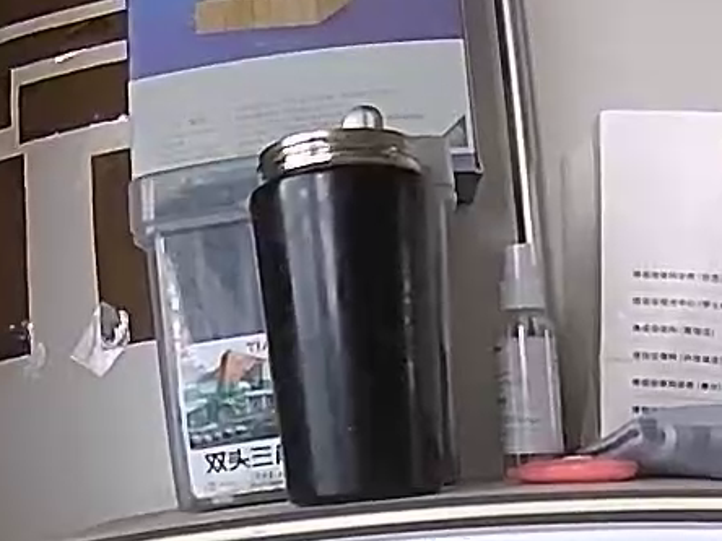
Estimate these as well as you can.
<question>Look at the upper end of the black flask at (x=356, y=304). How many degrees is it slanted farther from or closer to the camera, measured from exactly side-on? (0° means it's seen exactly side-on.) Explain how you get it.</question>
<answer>Ends: upper (x=351, y=110); lower (x=363, y=502)
Axis, lower to upper (right, down, forward): x=-0.04, y=-0.99, z=0.16
Result: farther from the camera by 8°</answer>
